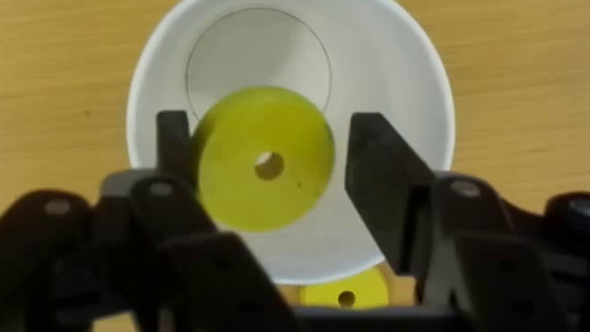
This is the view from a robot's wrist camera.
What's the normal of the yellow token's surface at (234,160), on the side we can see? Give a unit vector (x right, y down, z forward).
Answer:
[0.09, 0.41, -0.91]
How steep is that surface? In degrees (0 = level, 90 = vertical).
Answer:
10 deg
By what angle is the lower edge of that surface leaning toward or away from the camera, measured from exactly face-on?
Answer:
24 deg away
